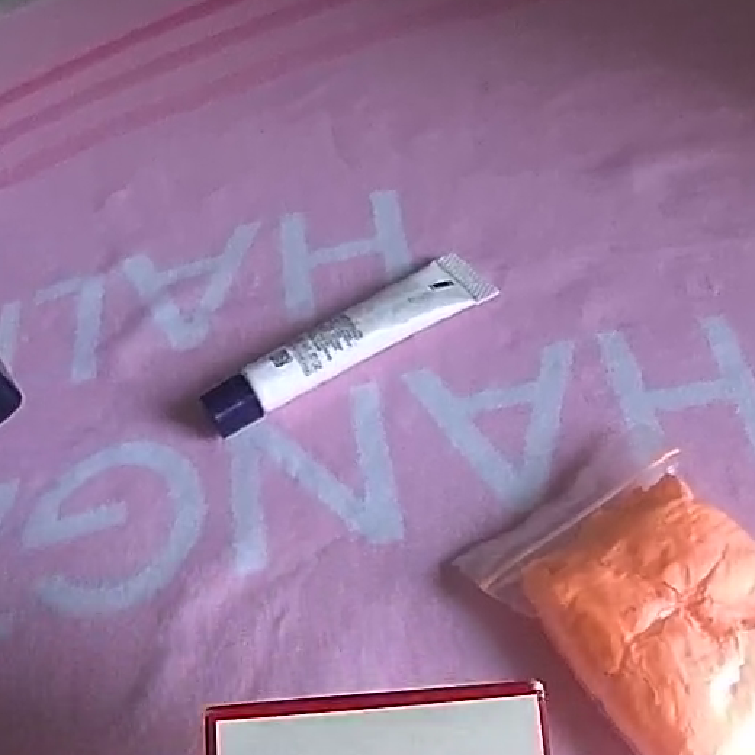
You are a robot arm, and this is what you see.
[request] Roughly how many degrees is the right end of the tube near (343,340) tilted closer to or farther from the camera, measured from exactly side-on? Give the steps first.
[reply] Ends: right (481,266); left (208,421)
Axis, left to right (right, down, forward): (0.82, -0.49, 0.31)
Result: farther from the camera by 18°
